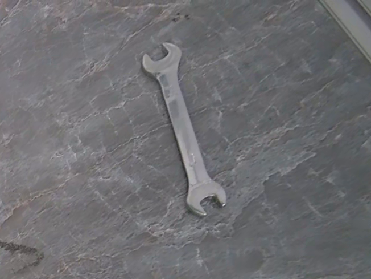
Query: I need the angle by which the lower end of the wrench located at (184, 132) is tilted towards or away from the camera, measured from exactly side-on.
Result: Towards by 35°
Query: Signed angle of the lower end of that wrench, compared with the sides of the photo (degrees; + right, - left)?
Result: 17
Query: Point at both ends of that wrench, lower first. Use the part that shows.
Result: (209, 214) and (158, 46)
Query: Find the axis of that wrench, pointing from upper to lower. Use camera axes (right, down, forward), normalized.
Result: (0.30, 0.78, -0.55)
